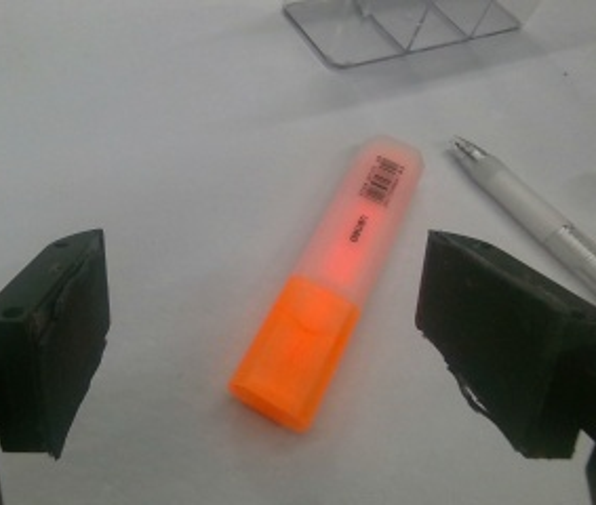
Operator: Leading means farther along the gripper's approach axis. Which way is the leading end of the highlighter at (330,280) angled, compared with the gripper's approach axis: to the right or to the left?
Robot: right
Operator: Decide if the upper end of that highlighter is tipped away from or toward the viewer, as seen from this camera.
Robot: away
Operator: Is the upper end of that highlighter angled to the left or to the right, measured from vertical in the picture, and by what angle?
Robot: right by 27°
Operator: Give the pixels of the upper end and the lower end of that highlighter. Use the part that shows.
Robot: (401,142) and (262,414)
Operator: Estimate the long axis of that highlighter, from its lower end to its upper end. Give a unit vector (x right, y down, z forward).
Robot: [0.41, -0.71, 0.58]
